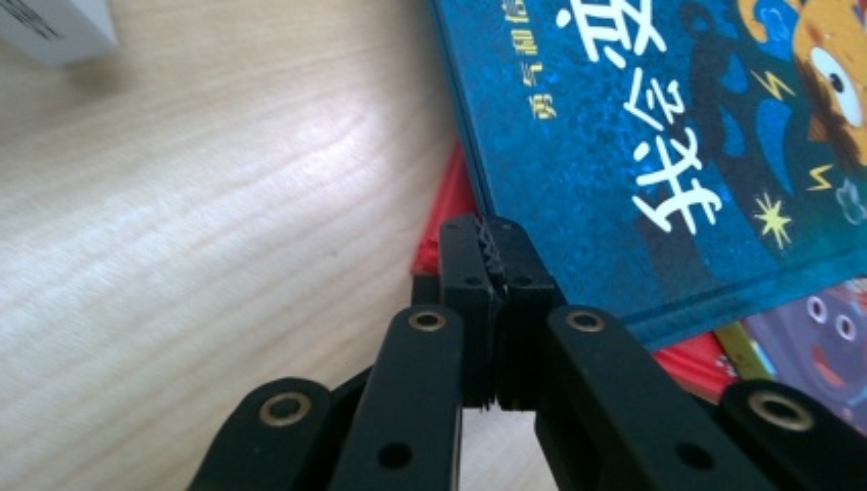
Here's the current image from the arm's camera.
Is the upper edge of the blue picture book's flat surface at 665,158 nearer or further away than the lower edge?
further away

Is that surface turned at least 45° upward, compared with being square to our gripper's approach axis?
no

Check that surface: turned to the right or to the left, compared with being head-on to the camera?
right

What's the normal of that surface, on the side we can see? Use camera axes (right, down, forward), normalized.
(0.26, -0.17, -0.95)

